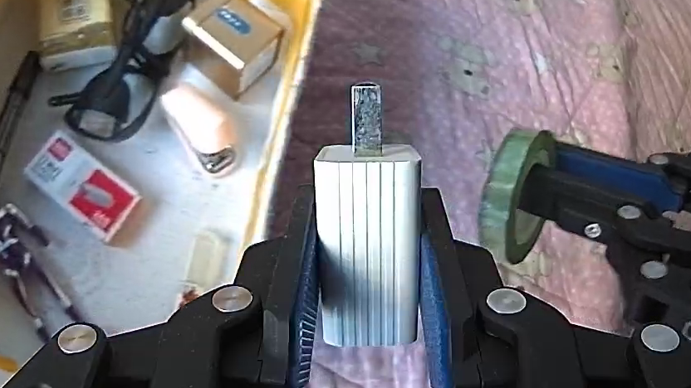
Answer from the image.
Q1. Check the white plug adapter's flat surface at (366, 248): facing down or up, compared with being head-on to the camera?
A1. down

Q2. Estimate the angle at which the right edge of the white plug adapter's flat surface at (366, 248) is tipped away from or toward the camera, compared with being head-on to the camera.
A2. toward the camera by 3 degrees

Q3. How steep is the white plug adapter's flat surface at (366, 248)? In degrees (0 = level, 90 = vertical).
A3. 42 degrees

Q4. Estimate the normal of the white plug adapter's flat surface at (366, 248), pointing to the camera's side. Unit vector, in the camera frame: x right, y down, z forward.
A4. (-0.08, 0.29, -0.95)

